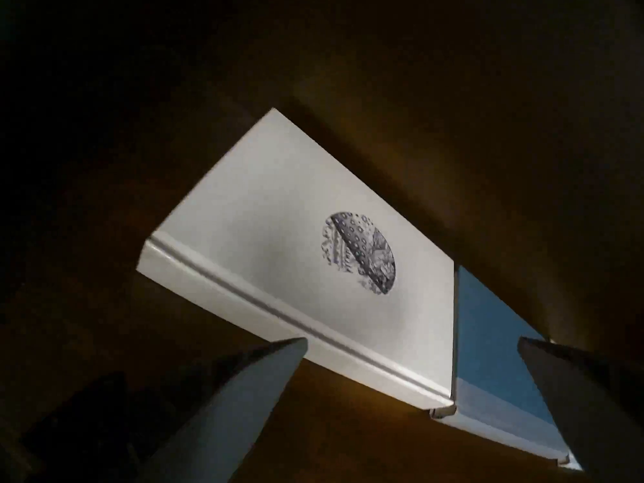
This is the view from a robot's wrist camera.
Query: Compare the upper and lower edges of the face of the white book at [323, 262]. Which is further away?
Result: the upper edge
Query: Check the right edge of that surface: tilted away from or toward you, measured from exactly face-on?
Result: away from me
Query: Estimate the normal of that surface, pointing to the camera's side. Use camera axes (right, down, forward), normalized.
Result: x=0.54, y=-0.43, z=-0.72
